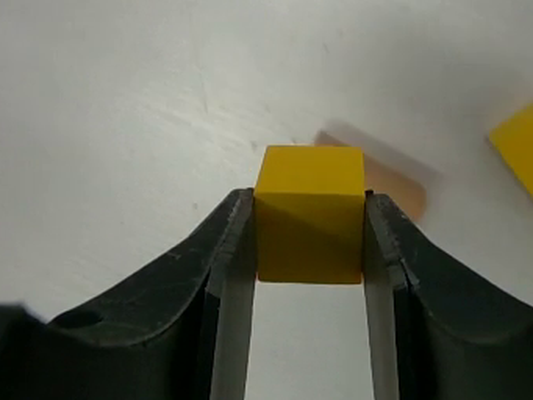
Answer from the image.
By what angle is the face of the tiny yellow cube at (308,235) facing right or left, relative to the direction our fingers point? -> Left by 2 degrees
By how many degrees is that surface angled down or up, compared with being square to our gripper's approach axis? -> Up by 28 degrees
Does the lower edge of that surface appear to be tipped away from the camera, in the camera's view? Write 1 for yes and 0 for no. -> 1
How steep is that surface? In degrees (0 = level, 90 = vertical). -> 12 degrees
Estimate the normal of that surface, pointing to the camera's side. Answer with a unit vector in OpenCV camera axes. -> x=-0.11, y=0.48, z=-0.87
